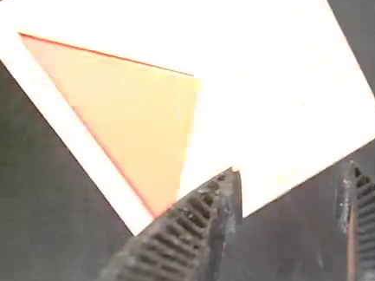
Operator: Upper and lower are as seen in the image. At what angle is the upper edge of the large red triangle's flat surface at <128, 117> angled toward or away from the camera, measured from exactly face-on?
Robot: Toward by 8 degrees
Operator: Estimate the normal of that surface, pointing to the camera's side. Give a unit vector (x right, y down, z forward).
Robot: x=-0.06, y=0.19, z=-0.98
